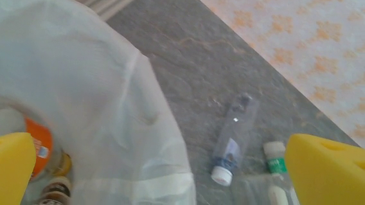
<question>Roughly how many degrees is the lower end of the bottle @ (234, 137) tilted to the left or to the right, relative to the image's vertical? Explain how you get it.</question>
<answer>Ends: lower (218, 183); upper (248, 94)
Result: Left by 19 deg</answer>
